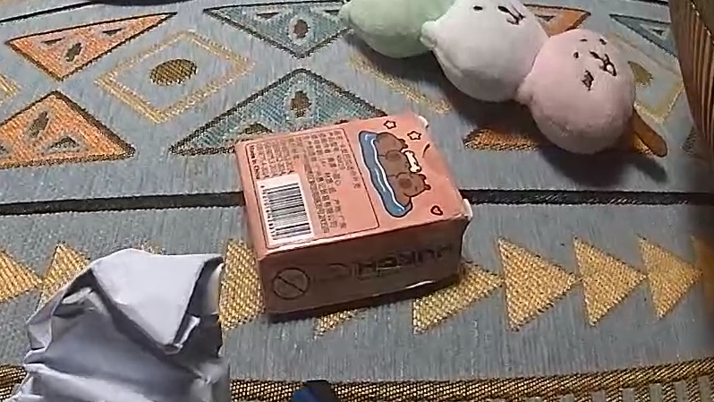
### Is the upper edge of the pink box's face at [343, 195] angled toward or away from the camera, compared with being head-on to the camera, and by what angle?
39 deg away

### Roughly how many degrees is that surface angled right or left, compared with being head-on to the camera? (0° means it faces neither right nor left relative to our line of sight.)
2 deg right

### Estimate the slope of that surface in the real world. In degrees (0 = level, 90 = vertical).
1 deg

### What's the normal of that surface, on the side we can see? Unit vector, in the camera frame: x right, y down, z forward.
[0.05, -0.62, -0.78]

